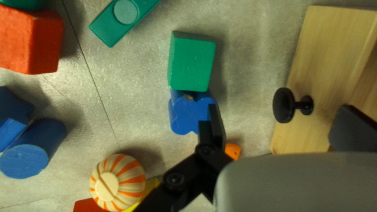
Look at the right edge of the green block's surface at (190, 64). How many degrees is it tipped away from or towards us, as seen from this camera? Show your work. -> Normal (right, down, forward): [0.12, 0.44, -0.89]
Result: 8° away.
